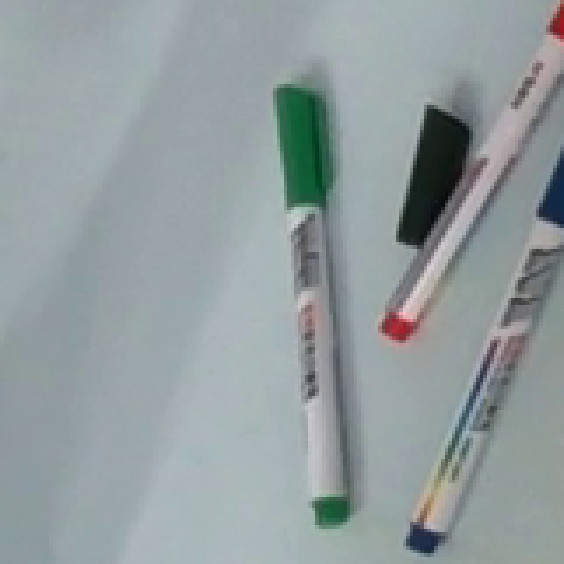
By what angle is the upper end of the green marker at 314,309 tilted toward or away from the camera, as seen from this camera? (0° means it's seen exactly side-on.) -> away from the camera by 20 degrees
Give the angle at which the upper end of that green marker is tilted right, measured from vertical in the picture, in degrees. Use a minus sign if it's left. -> -4
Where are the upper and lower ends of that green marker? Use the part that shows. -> 298,85 and 330,527
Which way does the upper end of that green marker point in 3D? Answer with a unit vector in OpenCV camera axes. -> x=-0.05, y=-0.93, z=0.36
